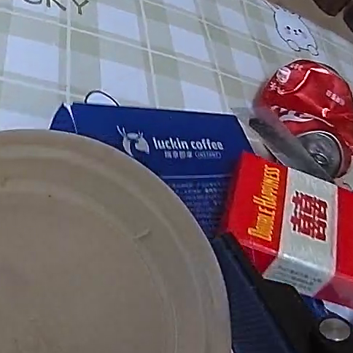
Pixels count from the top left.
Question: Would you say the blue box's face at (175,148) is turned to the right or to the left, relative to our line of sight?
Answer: Right.

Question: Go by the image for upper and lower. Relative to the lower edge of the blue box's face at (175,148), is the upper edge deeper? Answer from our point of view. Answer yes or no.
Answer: Yes.

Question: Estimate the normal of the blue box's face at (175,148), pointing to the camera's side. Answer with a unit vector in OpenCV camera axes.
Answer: (0.49, -0.53, -0.69)

